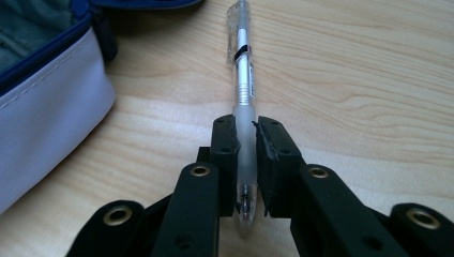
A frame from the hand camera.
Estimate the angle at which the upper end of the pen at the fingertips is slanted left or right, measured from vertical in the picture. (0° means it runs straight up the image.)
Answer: left by 3°
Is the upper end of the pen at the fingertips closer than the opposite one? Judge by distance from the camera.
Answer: no
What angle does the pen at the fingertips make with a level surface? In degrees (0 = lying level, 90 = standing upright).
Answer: 5°
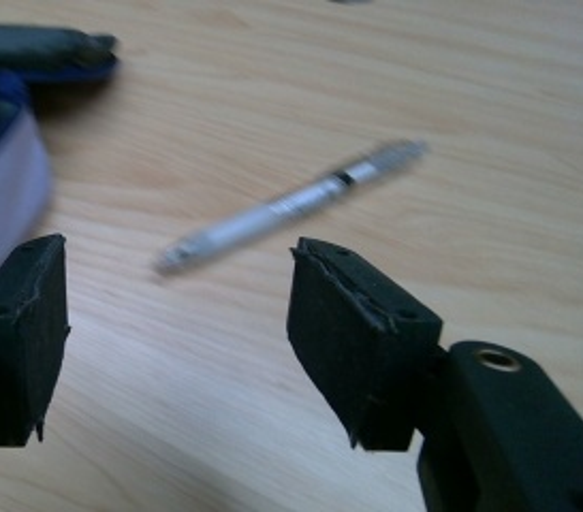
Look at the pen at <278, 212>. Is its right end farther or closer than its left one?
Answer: farther
